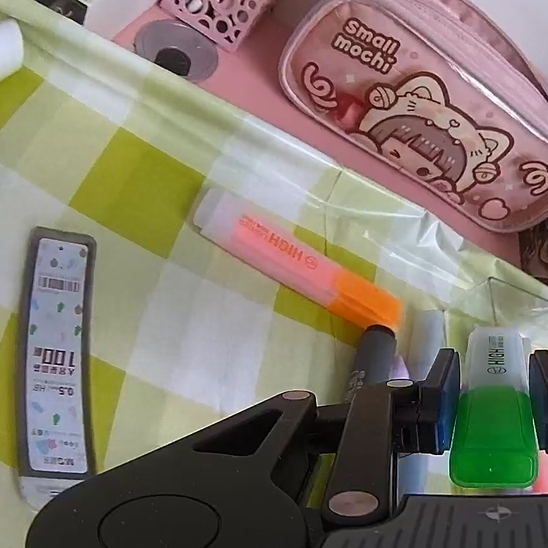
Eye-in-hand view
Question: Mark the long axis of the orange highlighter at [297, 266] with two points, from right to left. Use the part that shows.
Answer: [397, 328] and [200, 200]

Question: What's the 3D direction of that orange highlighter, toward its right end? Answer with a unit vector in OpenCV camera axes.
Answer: (0.84, 0.52, 0.15)

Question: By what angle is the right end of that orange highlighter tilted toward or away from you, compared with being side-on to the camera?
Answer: Away by 11 deg.

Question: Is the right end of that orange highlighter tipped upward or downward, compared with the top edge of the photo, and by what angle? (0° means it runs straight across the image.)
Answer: Down by 33 deg.

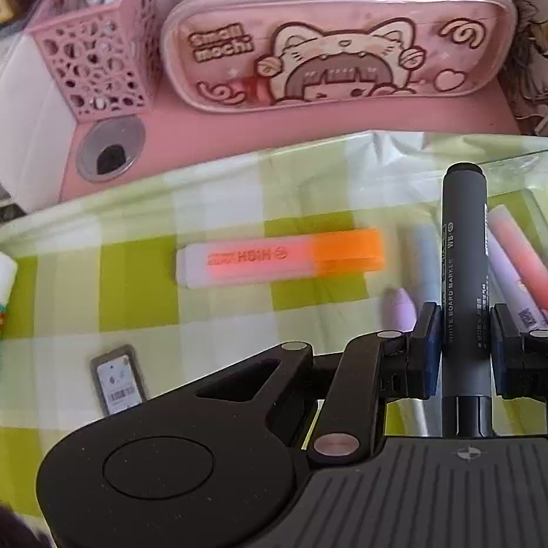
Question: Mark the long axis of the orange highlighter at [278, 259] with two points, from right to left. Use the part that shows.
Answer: [383, 246] and [175, 270]

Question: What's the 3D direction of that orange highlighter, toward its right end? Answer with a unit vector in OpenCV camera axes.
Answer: (0.99, -0.12, -0.09)

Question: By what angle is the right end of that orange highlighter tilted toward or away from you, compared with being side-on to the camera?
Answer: Toward by 5 deg.

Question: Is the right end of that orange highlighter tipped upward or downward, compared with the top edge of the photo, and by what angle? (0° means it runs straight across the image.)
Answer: Up by 7 deg.

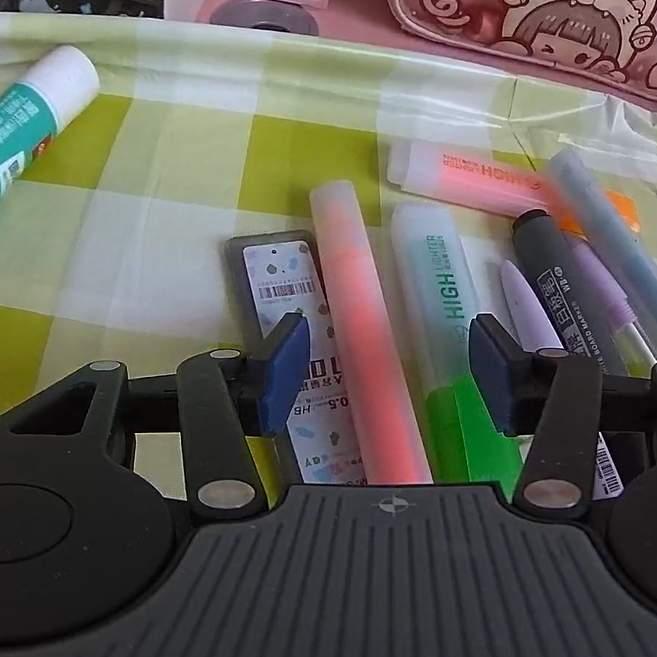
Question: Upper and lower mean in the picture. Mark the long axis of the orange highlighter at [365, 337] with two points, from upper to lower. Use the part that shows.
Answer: [330, 182] and [403, 490]

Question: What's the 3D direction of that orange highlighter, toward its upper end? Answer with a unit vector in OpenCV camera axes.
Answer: (-0.16, -0.86, 0.48)

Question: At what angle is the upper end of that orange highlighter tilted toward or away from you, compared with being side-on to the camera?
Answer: Away by 30 deg.

